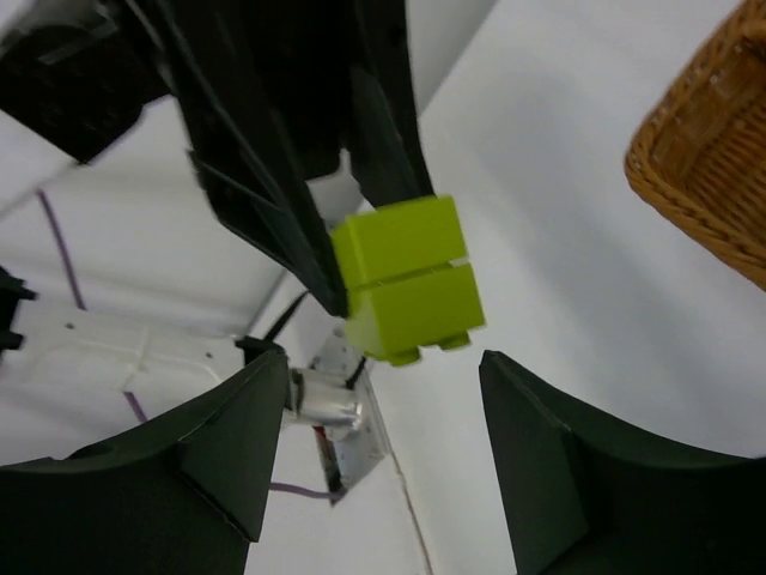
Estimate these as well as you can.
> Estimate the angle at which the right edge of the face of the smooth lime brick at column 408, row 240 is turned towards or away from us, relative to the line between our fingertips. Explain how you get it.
Normal (right, down, forward): (0.24, -0.03, -0.97)
Line between the fingertips: (1.00, -0.01, -0.01)
Result: 14 degrees away from us
